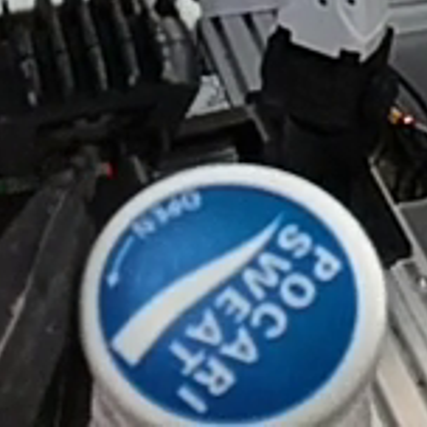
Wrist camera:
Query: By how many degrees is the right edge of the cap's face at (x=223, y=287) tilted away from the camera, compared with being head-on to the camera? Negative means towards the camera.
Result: -4
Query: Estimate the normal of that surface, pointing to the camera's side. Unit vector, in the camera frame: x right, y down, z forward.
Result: [-0.07, -0.13, -0.99]
